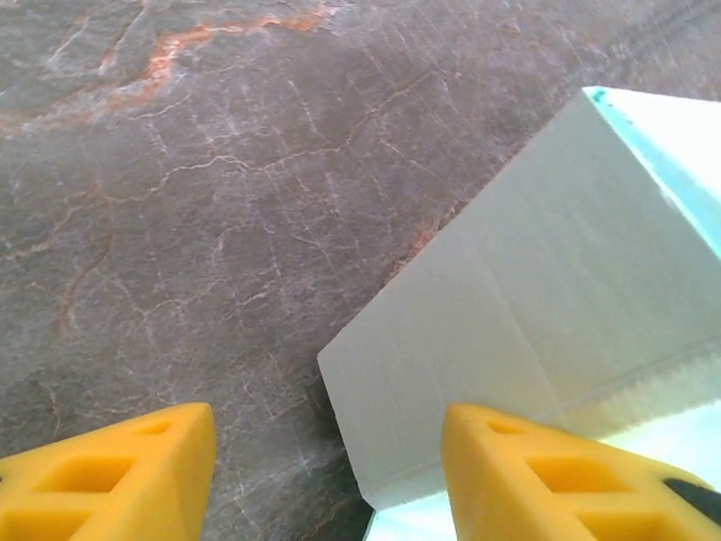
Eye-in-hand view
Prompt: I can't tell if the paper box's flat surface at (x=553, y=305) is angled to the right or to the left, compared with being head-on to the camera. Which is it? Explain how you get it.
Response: Normal (right, down, forward): (-0.81, 0.06, -0.59)
Result: To the left.

